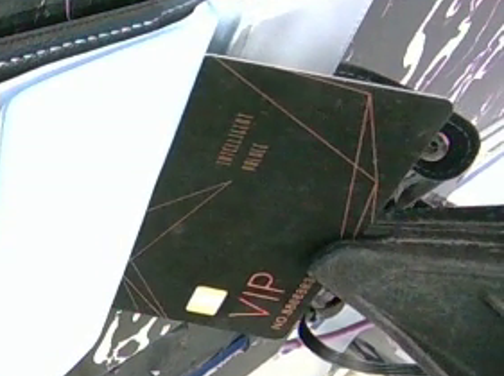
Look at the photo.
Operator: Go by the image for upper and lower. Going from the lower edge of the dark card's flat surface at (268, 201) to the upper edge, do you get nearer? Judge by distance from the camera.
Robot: yes
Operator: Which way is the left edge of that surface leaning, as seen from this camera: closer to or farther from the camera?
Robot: closer
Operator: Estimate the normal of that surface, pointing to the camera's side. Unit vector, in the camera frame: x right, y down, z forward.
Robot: (0.13, 0.59, -0.79)
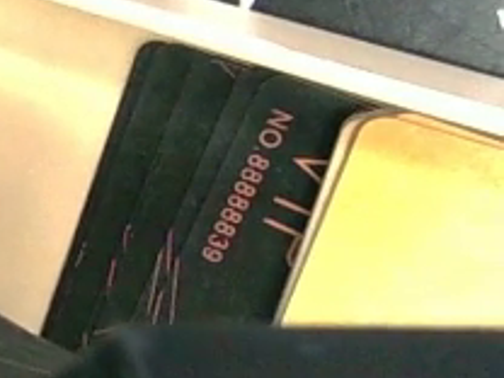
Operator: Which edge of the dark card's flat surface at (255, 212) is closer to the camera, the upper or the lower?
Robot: upper
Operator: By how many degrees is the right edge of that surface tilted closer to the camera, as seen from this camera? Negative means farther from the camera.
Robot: 21
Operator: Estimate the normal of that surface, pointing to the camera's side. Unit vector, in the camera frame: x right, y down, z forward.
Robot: (-0.35, 0.20, -0.91)
